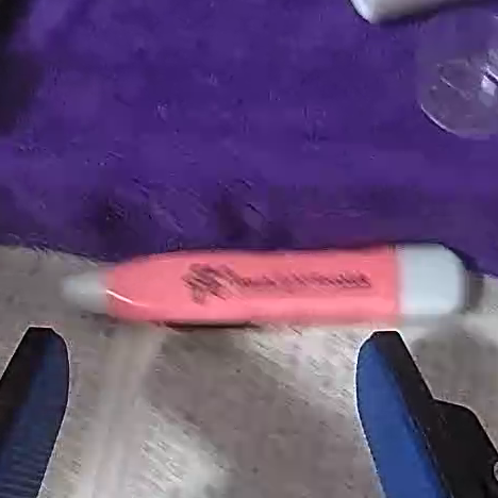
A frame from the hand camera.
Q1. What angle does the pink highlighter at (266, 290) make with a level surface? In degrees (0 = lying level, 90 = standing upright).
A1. 2°

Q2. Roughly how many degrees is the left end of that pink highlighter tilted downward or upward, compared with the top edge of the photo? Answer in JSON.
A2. {"direction": "down", "degrees": 1}

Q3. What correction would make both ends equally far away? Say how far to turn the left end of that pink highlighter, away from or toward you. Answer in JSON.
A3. {"turn": "toward", "degrees": 10}

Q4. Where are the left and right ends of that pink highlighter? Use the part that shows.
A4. (63, 290) and (468, 282)

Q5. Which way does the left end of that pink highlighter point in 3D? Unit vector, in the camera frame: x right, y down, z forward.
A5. x=-0.98, y=0.03, z=0.18

